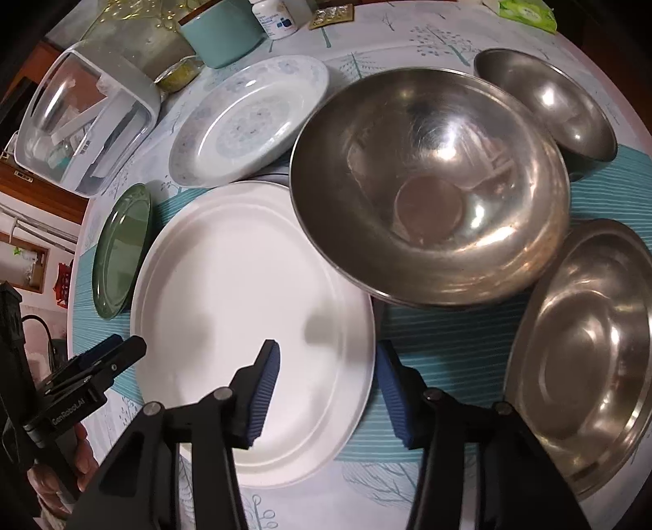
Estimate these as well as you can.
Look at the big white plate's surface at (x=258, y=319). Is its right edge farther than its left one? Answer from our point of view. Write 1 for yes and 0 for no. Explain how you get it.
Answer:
Normal (right, down, forward): x=-0.31, y=-0.24, z=-0.92
Result: 0
